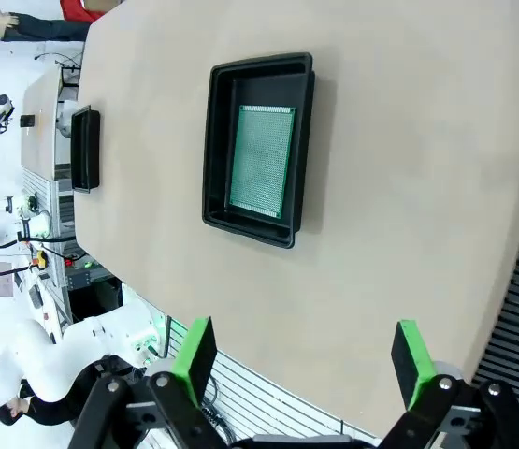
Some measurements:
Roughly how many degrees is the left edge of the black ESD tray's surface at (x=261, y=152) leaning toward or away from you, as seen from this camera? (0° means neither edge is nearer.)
away by 40 degrees
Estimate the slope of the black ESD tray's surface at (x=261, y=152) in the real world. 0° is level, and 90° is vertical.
0 degrees
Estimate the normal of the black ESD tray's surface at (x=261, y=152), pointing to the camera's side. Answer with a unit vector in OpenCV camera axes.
[-0.65, 0.14, -0.75]
